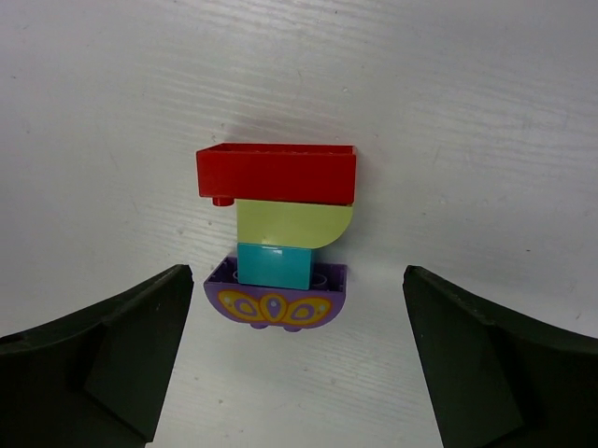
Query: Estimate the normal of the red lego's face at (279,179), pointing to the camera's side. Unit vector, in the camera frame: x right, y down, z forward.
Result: x=-0.13, y=0.28, z=-0.95
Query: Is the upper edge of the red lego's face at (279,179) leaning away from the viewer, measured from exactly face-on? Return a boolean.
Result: false
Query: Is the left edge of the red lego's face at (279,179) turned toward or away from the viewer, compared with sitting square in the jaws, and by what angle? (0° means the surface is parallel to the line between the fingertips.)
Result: 7° away from the viewer
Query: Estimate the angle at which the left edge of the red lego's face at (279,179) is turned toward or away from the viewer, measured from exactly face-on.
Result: 10° away from the viewer
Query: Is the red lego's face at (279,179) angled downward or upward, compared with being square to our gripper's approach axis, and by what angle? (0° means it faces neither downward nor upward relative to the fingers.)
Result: 33° upward
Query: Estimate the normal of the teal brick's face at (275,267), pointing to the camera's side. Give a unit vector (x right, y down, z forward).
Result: x=-0.12, y=0.29, z=-0.95
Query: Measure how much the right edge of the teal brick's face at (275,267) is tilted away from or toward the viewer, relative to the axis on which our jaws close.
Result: 7° toward the viewer
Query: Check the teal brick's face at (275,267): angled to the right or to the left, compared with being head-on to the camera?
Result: to the left
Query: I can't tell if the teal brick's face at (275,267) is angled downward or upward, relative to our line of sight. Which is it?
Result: downward
